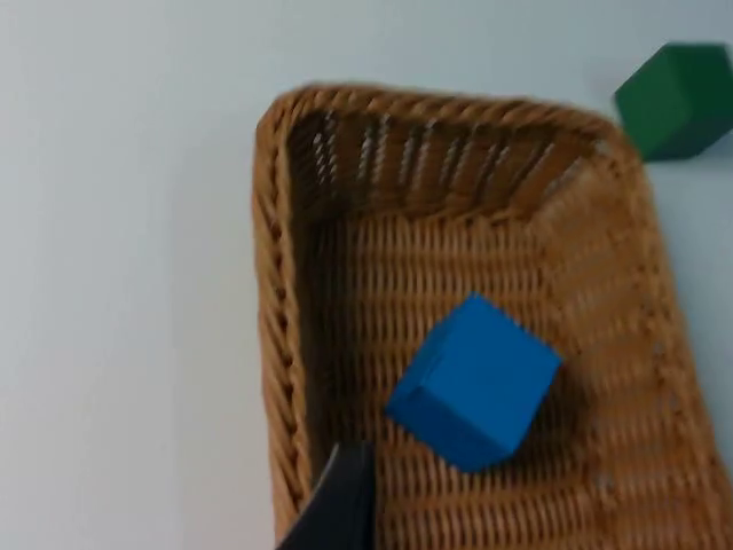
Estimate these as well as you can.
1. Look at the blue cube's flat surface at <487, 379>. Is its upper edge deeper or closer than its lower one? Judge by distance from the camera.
deeper
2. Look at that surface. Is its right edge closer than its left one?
no
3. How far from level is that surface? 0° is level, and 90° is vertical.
2°
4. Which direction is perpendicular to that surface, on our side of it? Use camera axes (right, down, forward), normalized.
x=0.28, y=-0.35, z=-0.90
